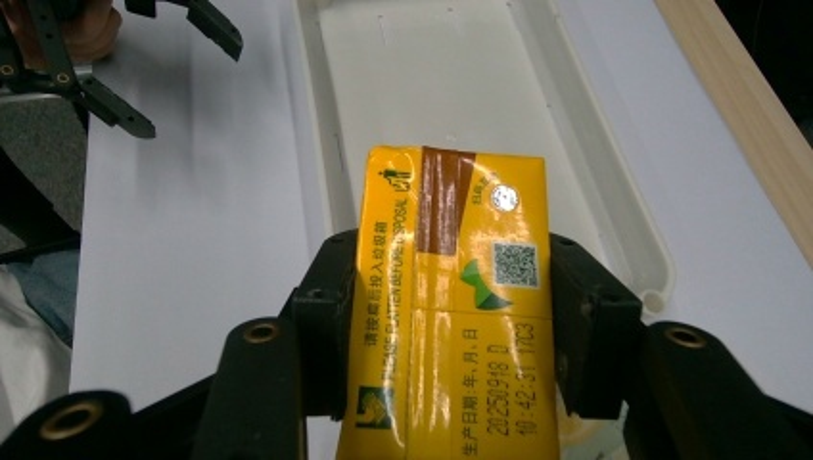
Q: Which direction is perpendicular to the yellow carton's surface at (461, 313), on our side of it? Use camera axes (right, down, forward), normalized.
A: x=0.00, y=-0.36, z=-0.93
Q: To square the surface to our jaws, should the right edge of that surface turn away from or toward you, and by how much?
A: turn it 1 degree away from me
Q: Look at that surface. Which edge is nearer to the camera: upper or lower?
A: lower
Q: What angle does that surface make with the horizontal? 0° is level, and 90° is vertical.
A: 3 degrees
